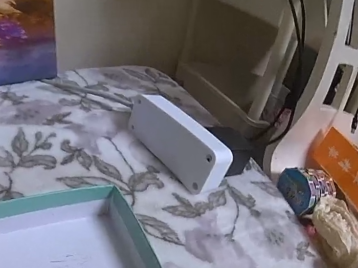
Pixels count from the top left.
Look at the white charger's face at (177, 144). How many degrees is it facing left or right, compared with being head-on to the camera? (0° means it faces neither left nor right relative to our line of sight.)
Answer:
left by 42°
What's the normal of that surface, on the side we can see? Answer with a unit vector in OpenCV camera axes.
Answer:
x=-0.66, y=0.05, z=-0.75
